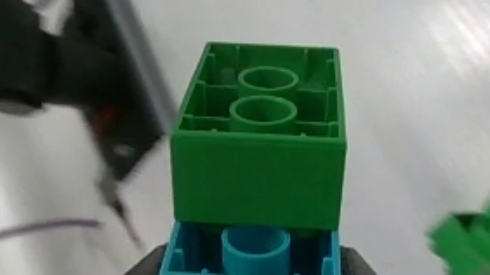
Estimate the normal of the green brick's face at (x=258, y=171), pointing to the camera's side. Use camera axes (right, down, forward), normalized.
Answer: (-0.07, 0.44, -0.90)
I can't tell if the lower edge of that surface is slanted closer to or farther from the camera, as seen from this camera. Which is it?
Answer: Farther from the camera.
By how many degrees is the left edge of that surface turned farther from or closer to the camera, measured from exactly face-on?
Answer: 4 degrees farther from the camera.
